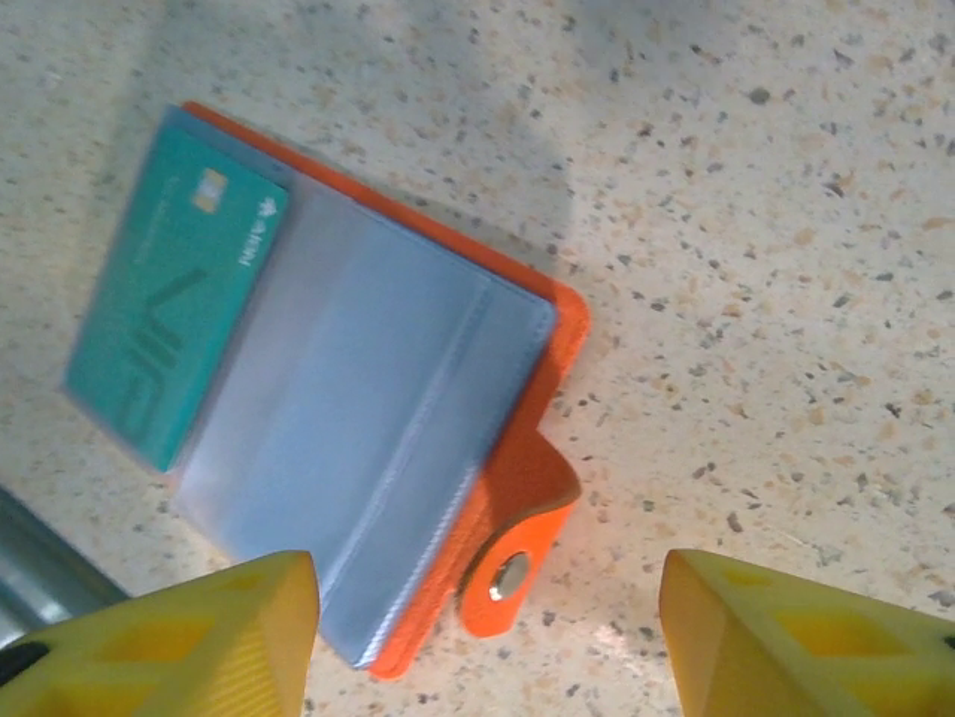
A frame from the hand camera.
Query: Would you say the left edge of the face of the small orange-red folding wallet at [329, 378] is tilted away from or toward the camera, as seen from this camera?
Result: Away.
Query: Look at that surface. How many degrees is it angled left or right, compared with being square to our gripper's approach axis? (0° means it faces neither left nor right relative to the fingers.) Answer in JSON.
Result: {"direction": "left", "degrees": 24}
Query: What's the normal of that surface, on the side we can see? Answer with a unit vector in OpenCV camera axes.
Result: x=-0.37, y=-0.04, z=-0.93
